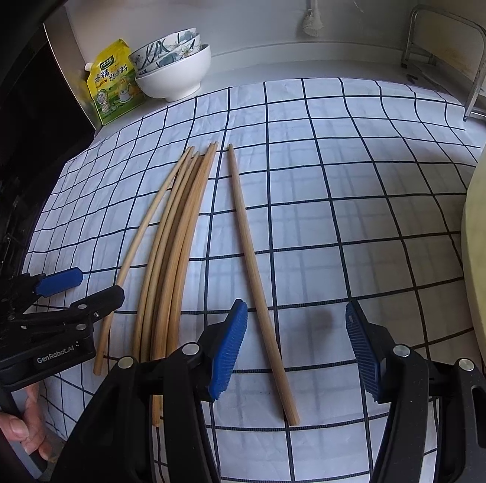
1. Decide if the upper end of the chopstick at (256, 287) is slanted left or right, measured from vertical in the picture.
Left.
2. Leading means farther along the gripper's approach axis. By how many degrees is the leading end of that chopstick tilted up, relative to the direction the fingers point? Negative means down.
50
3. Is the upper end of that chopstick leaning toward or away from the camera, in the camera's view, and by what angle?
29 degrees away from the camera.
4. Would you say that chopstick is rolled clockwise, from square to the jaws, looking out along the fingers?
No.
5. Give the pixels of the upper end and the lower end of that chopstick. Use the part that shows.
(229, 144) and (296, 425)
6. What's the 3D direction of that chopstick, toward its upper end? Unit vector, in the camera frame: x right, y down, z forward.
(-0.17, -0.85, 0.51)
